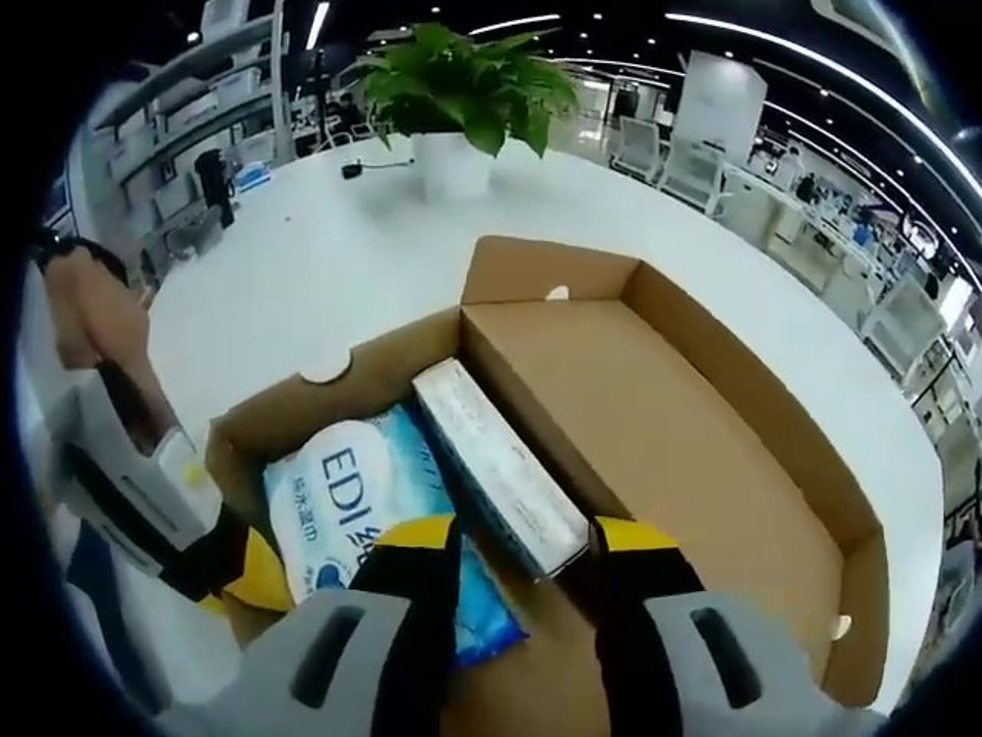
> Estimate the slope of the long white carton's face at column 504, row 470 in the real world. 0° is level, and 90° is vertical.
4 degrees
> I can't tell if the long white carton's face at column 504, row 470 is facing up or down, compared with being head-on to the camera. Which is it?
up
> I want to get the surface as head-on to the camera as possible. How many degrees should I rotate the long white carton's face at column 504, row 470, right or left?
turn it 1 degree right
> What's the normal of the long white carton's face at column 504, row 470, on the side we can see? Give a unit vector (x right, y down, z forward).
x=-0.05, y=-0.63, z=-0.77
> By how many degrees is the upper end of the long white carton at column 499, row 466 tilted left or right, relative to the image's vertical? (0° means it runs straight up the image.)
36 degrees left
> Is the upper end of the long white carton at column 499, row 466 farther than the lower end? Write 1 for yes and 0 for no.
1
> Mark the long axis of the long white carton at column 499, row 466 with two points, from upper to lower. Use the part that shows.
column 430, row 367 and column 572, row 562
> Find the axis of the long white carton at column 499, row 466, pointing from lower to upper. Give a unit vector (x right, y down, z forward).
x=-0.53, y=-0.64, z=0.55
